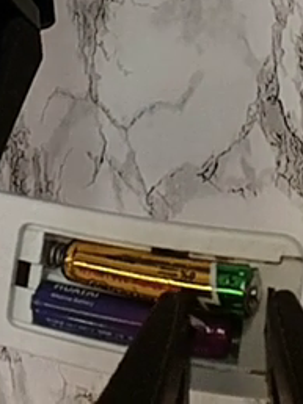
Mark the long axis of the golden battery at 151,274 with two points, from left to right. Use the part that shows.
43,253 and 261,289
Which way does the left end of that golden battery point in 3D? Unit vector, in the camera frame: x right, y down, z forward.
[-0.93, -0.11, 0.35]
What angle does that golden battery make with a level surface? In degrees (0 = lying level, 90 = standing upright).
11°
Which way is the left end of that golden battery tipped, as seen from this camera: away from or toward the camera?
away
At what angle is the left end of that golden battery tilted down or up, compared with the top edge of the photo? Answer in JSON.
{"direction": "up", "degrees": 9}
